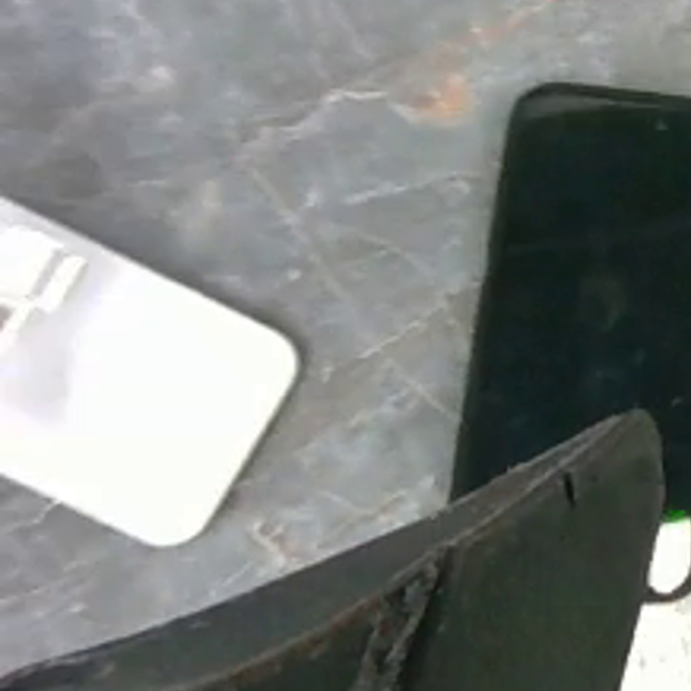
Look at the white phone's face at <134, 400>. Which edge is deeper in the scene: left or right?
The left edge
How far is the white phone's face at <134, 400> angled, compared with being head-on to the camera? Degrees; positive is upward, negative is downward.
3
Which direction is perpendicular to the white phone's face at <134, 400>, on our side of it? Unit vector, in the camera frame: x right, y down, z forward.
[-0.34, -0.08, -0.94]
